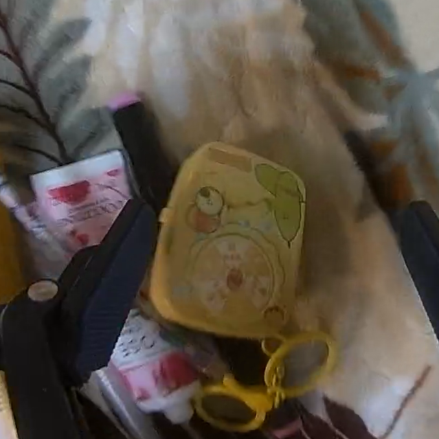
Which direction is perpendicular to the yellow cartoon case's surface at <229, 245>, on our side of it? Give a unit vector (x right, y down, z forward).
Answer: x=0.38, y=-0.16, z=-0.91
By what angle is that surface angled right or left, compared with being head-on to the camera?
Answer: Right by 24 deg.
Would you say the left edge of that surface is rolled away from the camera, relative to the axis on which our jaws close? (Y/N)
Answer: N
